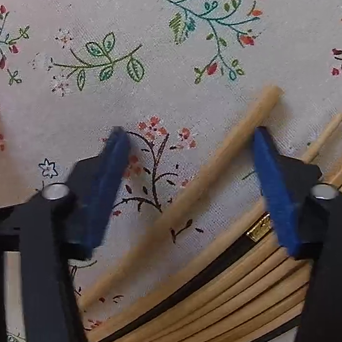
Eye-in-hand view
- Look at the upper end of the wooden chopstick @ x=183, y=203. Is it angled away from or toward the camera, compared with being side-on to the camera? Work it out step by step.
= Ends: upper x=277, y=86; lower x=79, y=308
Axis, lower to upper (right, down, forward): x=0.61, y=-0.75, z=-0.25
Result: toward
